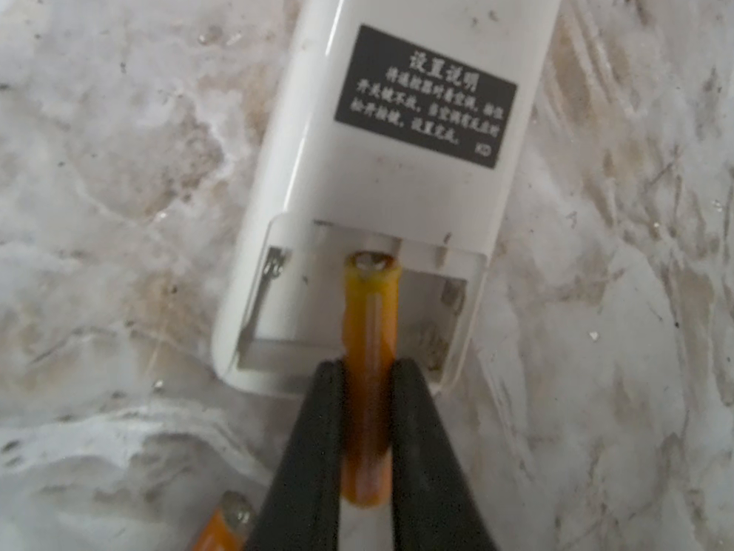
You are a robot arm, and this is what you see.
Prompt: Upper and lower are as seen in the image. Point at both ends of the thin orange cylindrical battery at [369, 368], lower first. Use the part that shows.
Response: [364, 507] and [372, 252]

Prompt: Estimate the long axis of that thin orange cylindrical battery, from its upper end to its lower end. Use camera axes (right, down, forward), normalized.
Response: [-0.04, 0.96, 0.28]

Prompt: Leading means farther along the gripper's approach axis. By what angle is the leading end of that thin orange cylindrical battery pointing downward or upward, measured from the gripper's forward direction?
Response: 62° up

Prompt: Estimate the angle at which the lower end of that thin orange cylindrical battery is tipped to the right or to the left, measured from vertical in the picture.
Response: 2° left

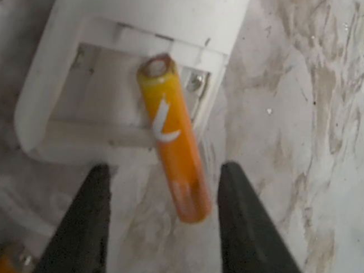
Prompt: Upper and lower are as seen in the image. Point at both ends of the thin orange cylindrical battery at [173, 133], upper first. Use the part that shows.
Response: [153, 57] and [197, 222]

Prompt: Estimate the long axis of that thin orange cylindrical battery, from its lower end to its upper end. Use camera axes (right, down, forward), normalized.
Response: [-0.23, -0.76, -0.61]

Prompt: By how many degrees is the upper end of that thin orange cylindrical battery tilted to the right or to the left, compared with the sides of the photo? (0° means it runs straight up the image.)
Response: 15° left

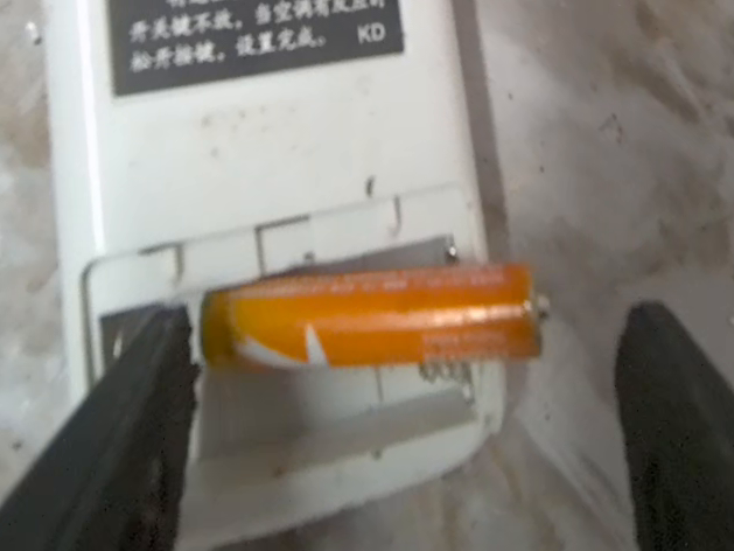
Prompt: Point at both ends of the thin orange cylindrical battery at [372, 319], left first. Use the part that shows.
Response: [200, 327] and [539, 312]

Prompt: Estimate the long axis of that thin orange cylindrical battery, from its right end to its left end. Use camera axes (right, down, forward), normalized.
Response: [-0.99, 0.03, 0.13]

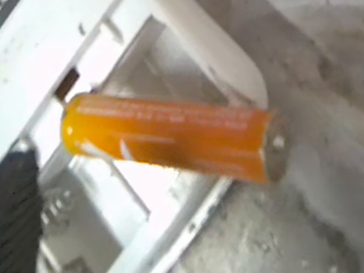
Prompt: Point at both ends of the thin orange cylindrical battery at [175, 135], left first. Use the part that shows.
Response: [63, 118] and [286, 152]

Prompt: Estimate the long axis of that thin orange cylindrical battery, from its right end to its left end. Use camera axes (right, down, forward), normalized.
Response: [-0.88, -0.12, 0.46]

